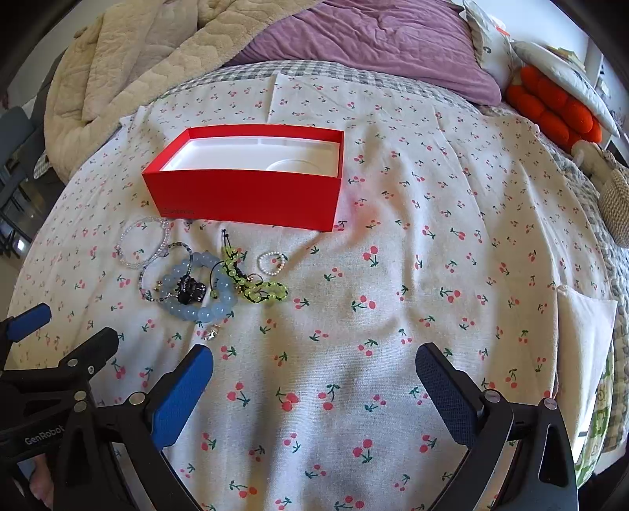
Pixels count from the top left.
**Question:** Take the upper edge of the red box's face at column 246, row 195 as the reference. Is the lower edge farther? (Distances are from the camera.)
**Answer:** yep

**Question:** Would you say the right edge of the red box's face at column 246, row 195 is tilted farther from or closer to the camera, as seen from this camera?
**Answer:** closer

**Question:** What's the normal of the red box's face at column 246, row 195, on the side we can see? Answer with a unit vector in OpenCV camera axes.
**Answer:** [-0.11, 0.78, -0.61]

